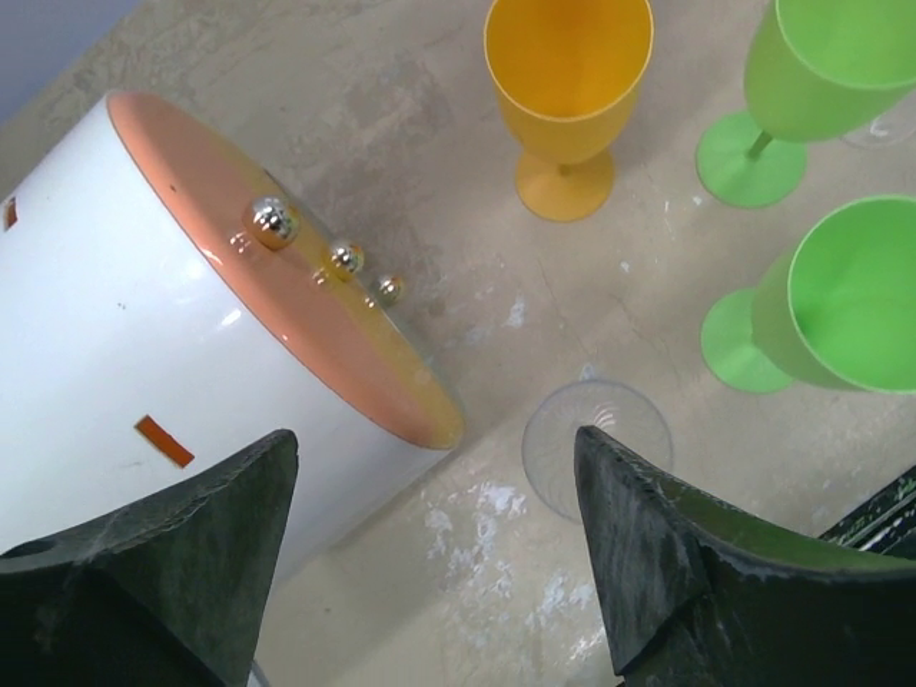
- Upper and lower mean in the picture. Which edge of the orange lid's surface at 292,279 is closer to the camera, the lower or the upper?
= Lower.
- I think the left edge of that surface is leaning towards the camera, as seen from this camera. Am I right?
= Yes.
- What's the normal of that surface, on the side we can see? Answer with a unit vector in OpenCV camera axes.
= [0.76, -0.64, -0.13]
